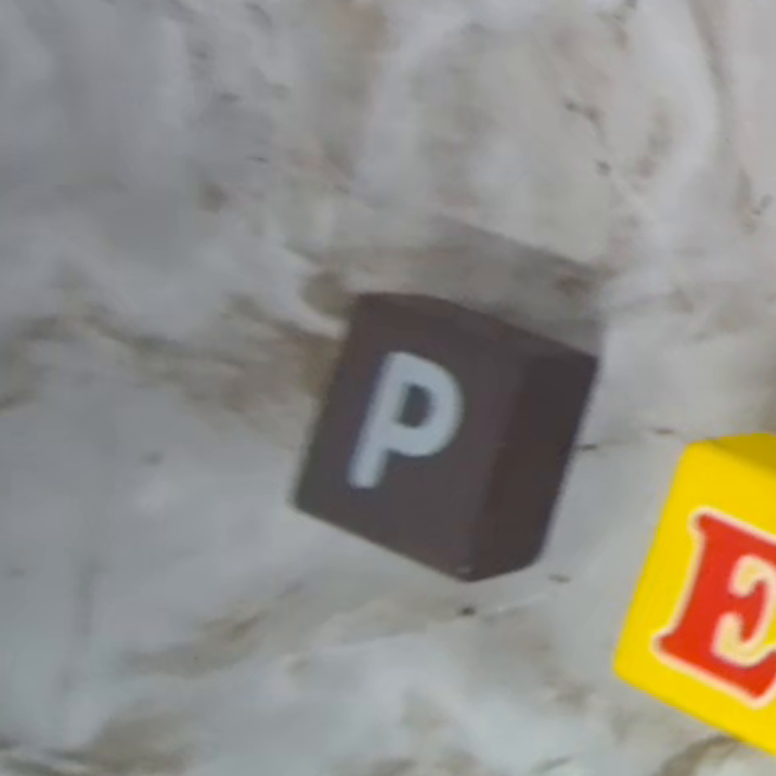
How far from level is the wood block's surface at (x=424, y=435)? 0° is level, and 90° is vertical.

1°

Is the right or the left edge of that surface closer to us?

right

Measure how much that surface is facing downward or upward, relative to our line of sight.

2° down

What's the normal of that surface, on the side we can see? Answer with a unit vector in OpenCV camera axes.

[-0.68, -0.01, -0.73]

